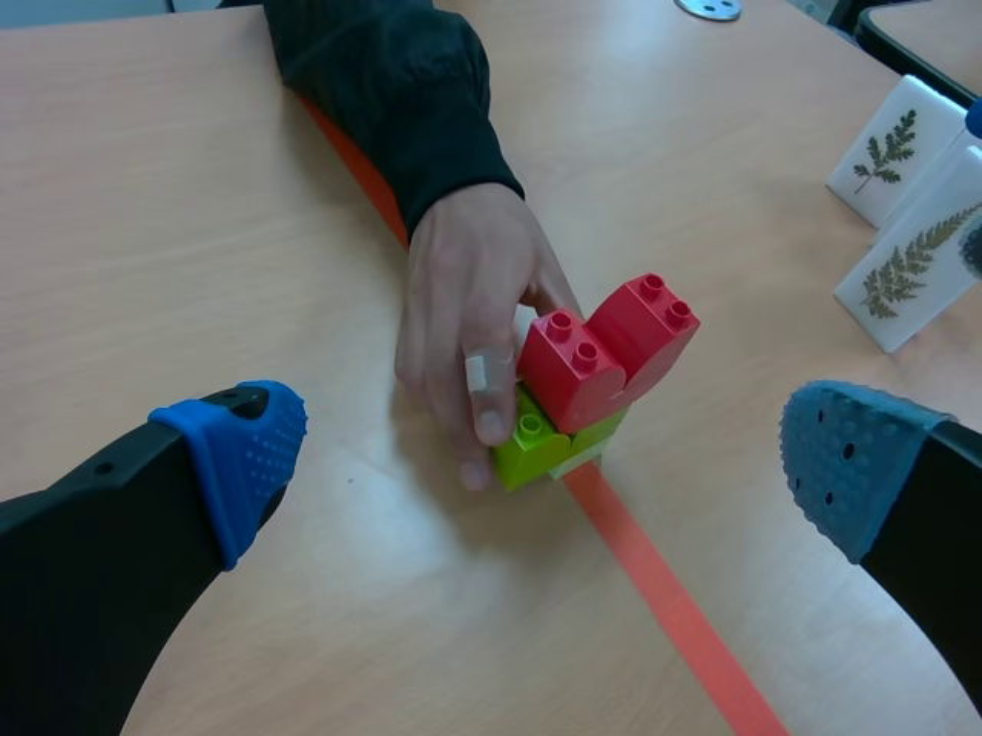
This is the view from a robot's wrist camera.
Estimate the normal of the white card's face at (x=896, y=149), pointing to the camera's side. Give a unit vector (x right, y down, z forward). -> (-0.84, 0.26, -0.47)
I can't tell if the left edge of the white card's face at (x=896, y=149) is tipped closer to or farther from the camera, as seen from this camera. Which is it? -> farther from the camera
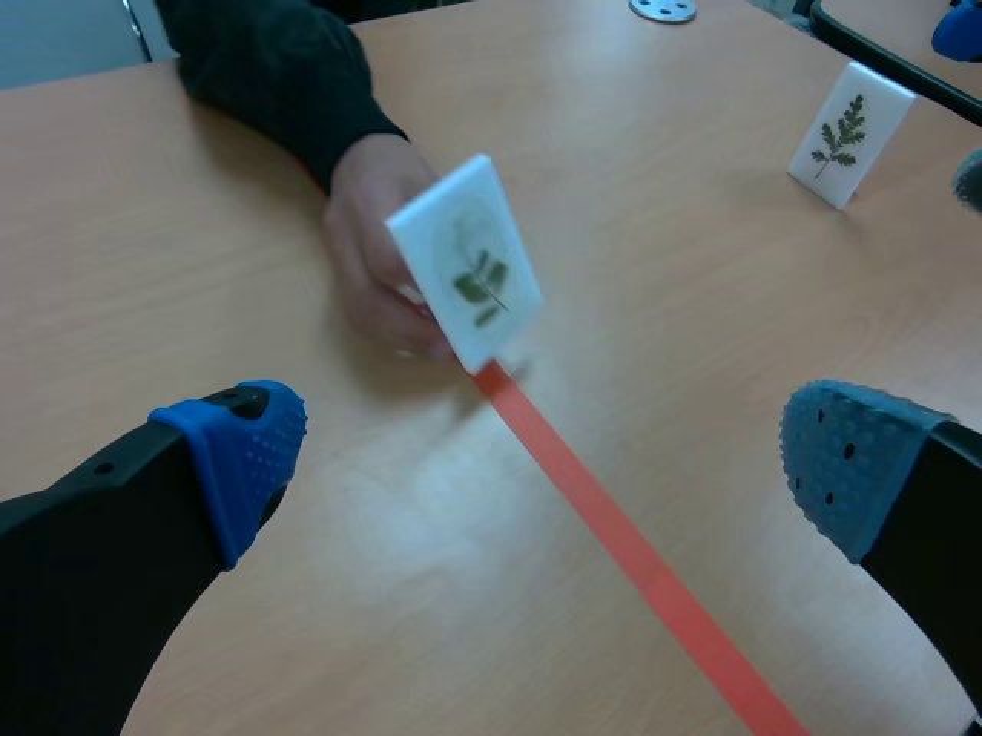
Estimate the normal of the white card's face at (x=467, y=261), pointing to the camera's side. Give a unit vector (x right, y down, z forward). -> (0.68, 0.32, -0.66)
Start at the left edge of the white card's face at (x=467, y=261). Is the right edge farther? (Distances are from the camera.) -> yes
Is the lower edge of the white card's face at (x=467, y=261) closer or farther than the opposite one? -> farther
